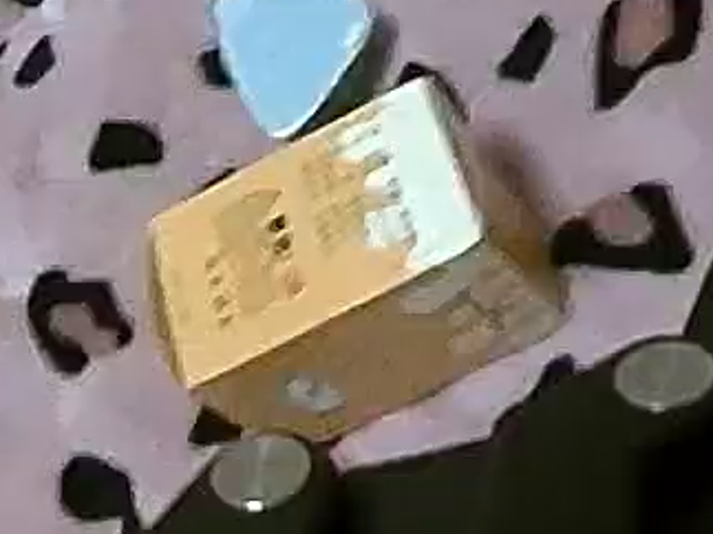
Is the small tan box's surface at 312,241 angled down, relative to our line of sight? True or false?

false

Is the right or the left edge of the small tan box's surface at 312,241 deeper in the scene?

left

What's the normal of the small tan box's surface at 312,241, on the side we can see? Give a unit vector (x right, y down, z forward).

x=-0.46, y=-0.36, z=-0.81

